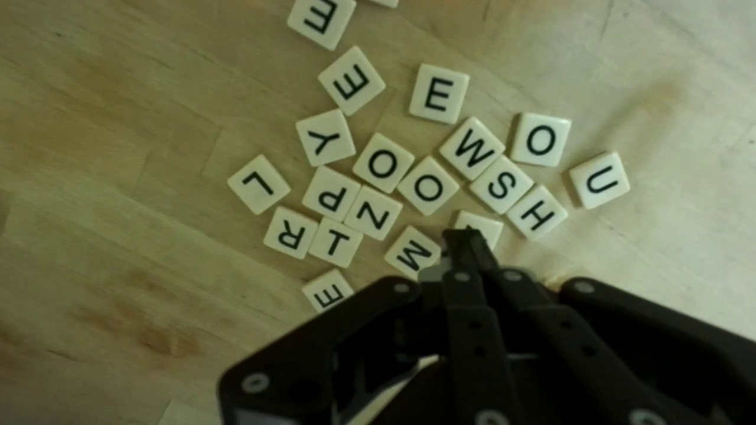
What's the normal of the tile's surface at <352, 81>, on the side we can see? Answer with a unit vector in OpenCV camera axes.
[-0.01, 0.36, -0.93]
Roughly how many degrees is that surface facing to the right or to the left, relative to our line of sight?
left by 4°
